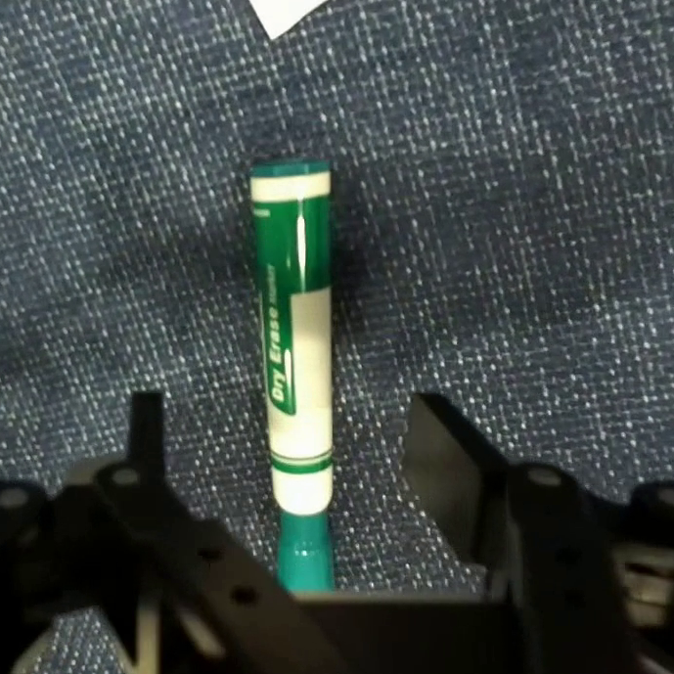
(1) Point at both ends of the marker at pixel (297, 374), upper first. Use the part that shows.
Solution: (287, 161) and (307, 590)
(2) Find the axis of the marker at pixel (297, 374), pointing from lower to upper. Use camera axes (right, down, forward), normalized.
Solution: [-0.02, -0.93, -0.36]
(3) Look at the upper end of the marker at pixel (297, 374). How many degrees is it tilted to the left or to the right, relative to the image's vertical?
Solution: Left by 3 degrees
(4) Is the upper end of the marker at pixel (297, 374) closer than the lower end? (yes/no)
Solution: Yes
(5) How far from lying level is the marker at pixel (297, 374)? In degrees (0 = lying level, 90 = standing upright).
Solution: 3 degrees
